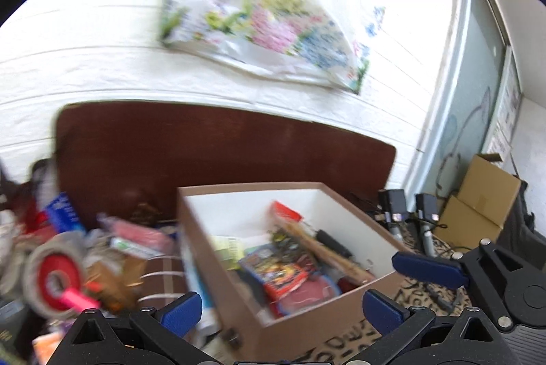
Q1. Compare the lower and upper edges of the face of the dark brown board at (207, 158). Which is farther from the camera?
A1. lower

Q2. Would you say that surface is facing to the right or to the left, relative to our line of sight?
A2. right

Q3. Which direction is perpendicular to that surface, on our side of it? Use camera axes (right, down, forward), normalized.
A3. (0.47, 0.37, -0.80)

